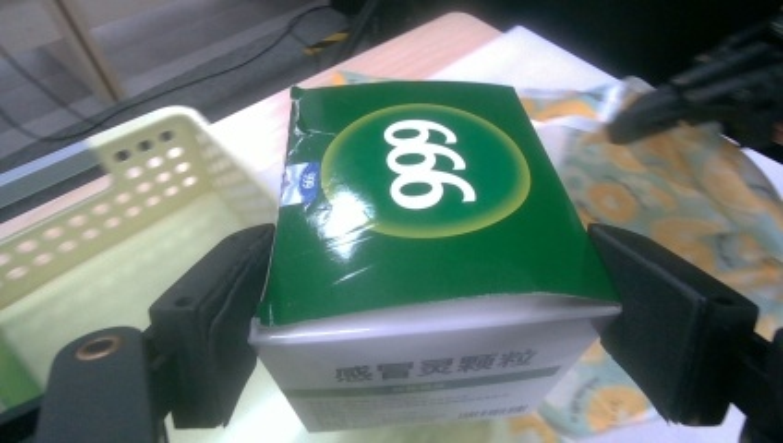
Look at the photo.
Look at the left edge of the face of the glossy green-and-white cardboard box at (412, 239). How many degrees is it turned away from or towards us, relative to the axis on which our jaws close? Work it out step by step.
Normal (right, down, forward): (-0.02, -0.62, -0.78)
Line between the fingertips: (1.00, 0.00, 0.00)
Result: 1° away
